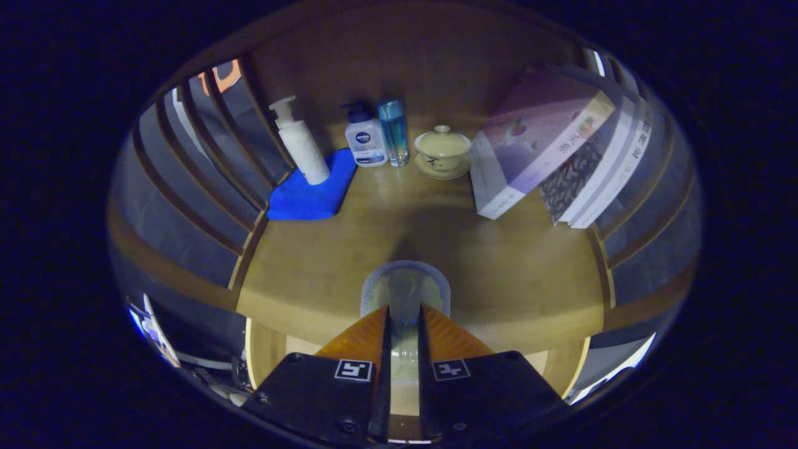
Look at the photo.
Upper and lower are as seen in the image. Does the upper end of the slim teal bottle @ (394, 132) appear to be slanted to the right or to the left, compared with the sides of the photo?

Left

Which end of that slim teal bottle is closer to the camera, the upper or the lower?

Upper

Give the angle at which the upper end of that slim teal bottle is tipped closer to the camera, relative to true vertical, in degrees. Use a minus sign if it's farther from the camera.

7

